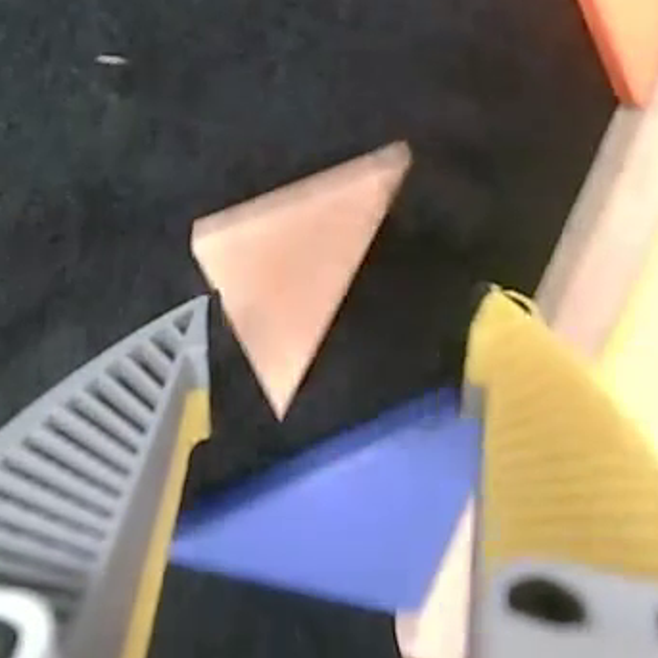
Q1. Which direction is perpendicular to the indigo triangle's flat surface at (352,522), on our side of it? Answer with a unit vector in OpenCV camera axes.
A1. x=0.12, y=0.42, z=-0.90

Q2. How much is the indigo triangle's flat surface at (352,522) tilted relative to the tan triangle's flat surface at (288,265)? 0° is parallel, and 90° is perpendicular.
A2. 1°

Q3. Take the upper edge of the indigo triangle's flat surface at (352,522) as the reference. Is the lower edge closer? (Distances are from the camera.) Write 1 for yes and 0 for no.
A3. 0

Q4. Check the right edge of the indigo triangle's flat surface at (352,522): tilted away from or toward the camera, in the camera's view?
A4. away

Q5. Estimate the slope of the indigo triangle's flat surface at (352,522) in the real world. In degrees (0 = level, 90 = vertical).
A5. 1°

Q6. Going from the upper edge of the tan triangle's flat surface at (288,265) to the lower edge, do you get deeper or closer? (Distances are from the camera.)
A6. deeper

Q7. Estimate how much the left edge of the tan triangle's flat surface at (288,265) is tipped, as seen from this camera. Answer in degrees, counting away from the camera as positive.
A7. -5

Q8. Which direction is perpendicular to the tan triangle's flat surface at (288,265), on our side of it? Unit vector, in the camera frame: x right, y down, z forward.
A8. x=0.13, y=0.41, z=-0.90

